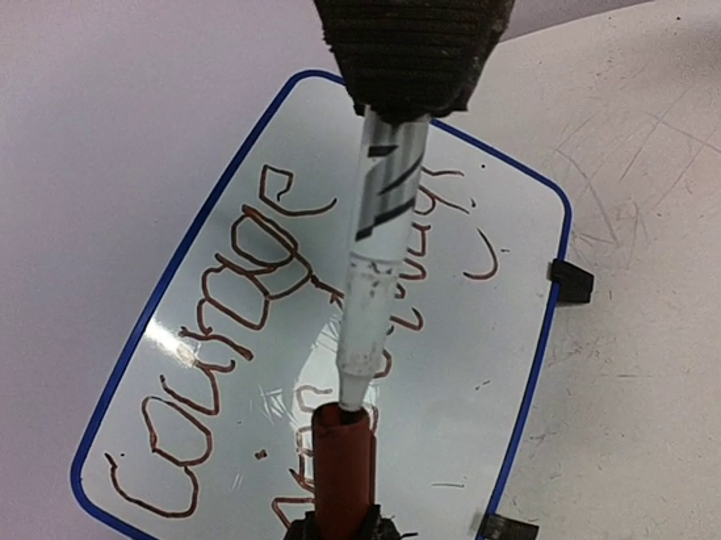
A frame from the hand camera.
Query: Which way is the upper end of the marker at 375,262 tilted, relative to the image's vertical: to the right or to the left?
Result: right
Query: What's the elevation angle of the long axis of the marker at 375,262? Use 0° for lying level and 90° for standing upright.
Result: 38°
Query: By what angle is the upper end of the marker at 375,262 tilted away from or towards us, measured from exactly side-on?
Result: towards by 21°
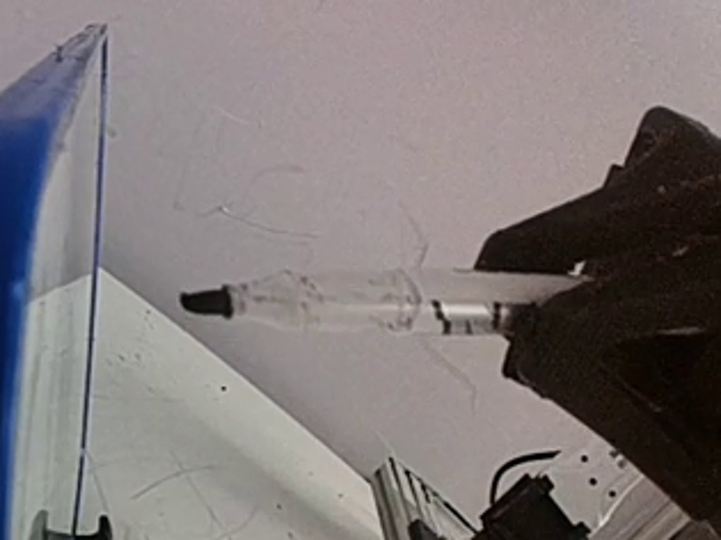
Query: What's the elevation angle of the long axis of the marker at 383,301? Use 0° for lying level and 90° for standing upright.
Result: 31°
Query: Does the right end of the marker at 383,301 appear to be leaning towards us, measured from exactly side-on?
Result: no
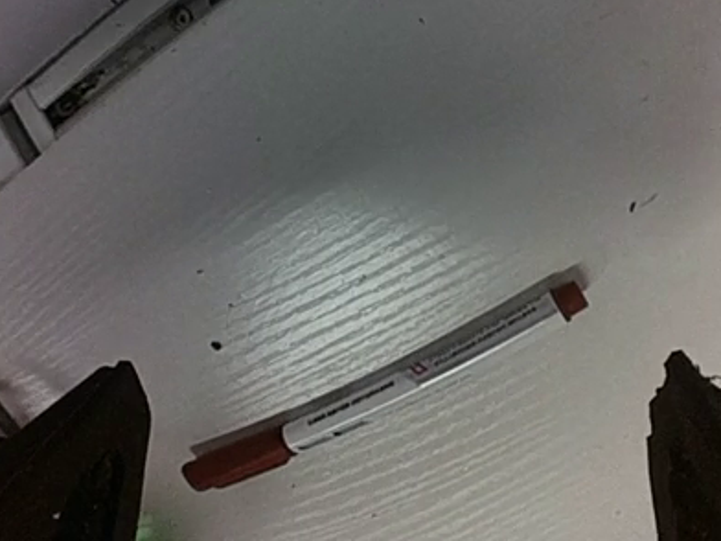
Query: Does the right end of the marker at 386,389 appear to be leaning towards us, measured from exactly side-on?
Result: yes
